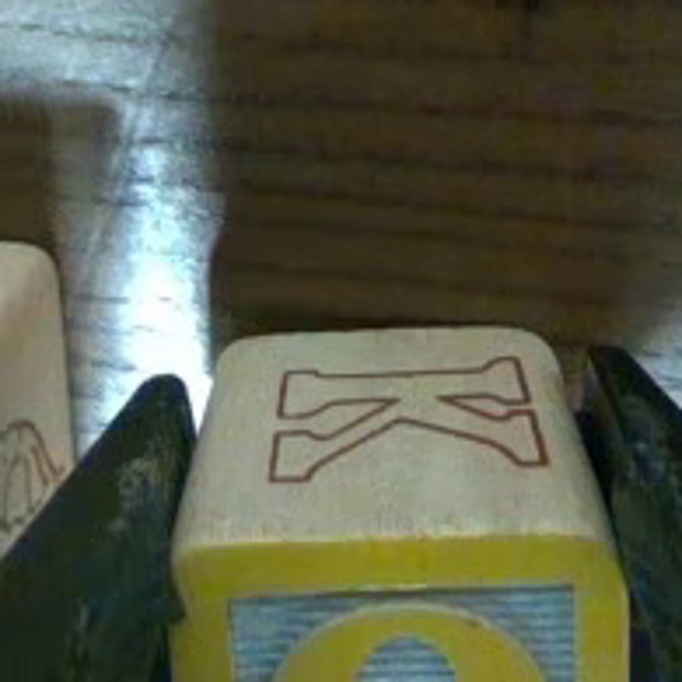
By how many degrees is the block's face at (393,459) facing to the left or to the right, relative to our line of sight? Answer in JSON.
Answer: {"direction": "left", "degrees": 4}
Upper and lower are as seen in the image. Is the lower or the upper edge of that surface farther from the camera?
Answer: upper
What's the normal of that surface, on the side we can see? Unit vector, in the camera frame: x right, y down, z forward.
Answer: (-0.06, -0.86, -0.50)
